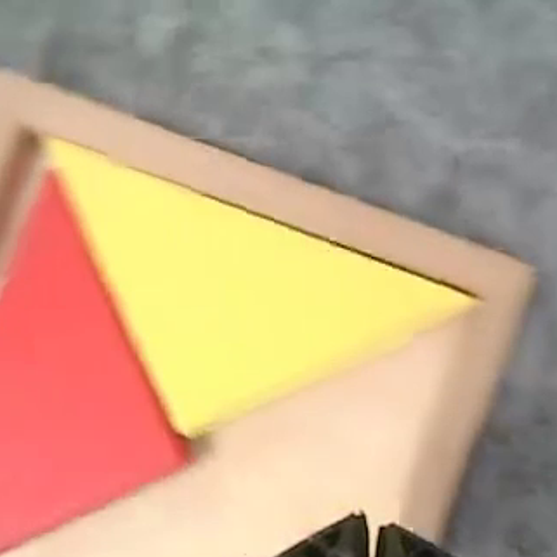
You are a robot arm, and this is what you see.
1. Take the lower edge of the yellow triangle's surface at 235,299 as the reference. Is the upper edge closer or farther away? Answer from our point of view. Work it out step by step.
Normal (right, down, forward): (-0.08, -0.18, -0.98)
Result: Farther away.
